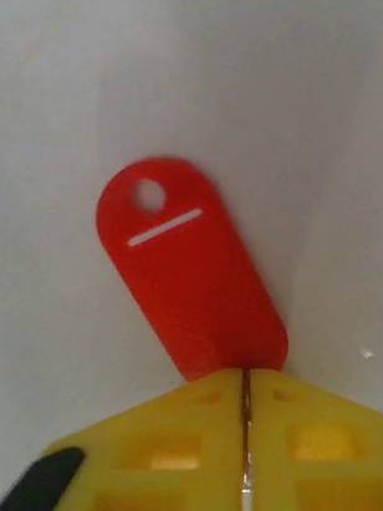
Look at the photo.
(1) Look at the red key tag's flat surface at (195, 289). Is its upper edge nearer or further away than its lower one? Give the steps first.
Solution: Normal (right, down, forward): [-0.10, 0.37, -0.92]
Result: nearer
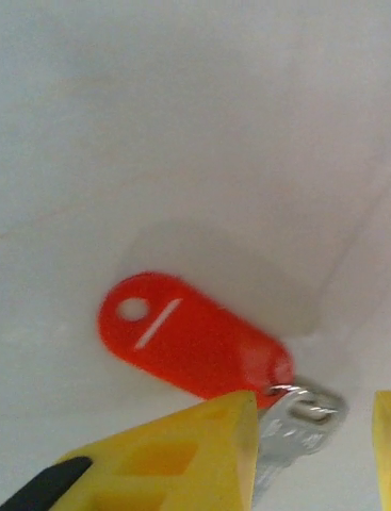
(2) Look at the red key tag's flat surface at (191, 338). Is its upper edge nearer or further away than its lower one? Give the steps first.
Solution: Normal (right, down, forward): [0.07, 0.33, -0.94]
Result: nearer
